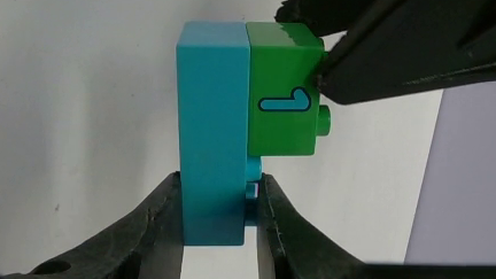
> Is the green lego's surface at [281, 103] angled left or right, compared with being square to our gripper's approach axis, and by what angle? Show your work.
Normal (right, down, forward): x=0.10, y=0.41, z=-0.91
Fingers: x=-0.01, y=-0.78, z=0.62
Result: Right by 5°.
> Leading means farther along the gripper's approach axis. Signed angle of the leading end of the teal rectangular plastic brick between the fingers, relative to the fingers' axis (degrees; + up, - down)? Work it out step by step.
Ends: upper [214, 22]; lower [215, 245]
Axis, lower to upper (right, down, forward): x=0.03, y=-0.90, z=-0.43
Fingers: x=-0.01, y=-0.78, z=0.62
Result: 64
